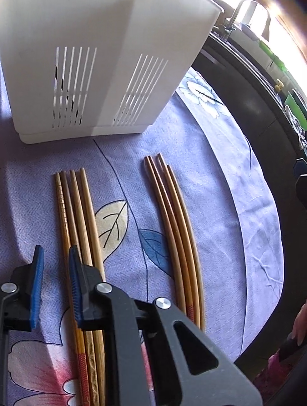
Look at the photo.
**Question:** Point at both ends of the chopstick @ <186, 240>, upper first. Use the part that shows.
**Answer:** <158, 153> and <196, 329>

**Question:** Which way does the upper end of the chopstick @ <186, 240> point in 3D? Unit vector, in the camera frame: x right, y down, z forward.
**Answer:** (-0.28, -0.93, 0.24)

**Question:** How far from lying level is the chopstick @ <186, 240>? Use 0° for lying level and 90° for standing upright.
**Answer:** 2 degrees.

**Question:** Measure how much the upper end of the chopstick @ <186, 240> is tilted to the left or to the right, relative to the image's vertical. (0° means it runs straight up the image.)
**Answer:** 12 degrees left.

